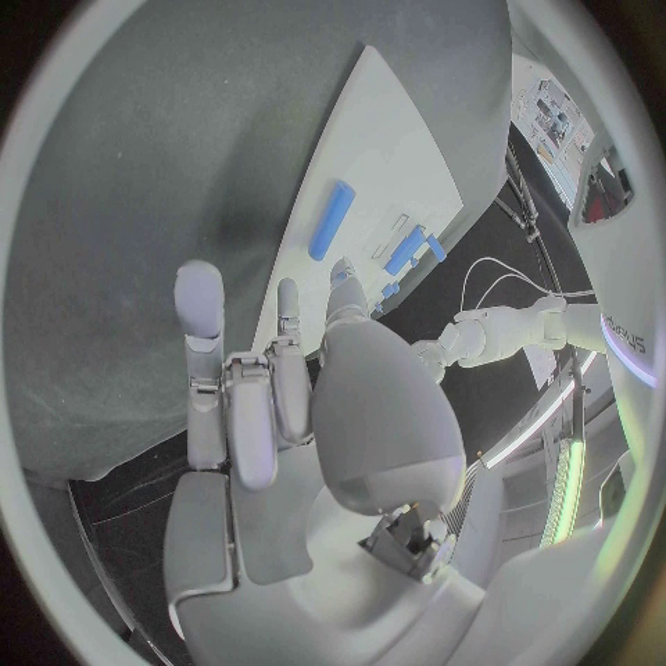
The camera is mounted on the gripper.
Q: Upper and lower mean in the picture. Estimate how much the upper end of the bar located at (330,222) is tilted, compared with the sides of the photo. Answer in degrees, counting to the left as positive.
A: -25
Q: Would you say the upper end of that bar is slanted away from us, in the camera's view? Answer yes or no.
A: No
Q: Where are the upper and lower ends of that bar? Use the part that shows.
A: (348,185) and (313,258)
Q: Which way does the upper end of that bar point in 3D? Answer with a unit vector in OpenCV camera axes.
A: x=0.47, y=-0.51, z=-0.72
